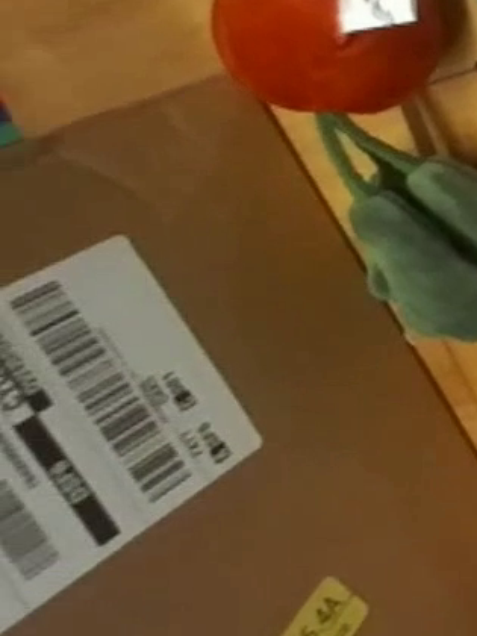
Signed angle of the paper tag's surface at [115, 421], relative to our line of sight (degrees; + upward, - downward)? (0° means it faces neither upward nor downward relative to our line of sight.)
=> 13
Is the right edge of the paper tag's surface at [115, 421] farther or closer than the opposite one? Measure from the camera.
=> farther
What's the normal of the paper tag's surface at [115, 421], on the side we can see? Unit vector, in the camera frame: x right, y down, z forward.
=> [0.47, -0.26, -0.85]
